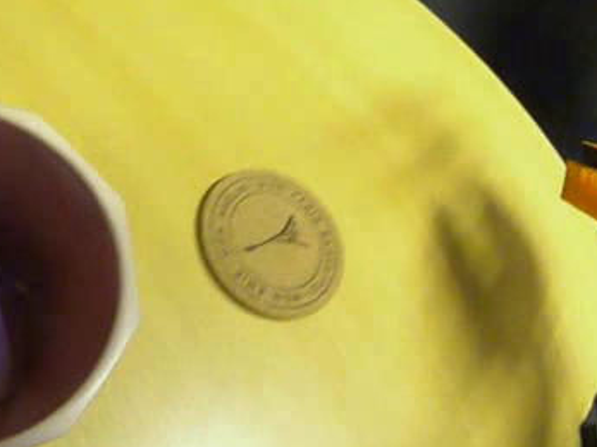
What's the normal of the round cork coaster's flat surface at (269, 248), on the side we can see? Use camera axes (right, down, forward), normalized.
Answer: [0.55, -0.44, -0.71]
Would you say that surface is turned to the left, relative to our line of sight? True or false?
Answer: false
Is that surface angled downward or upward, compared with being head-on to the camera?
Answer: upward
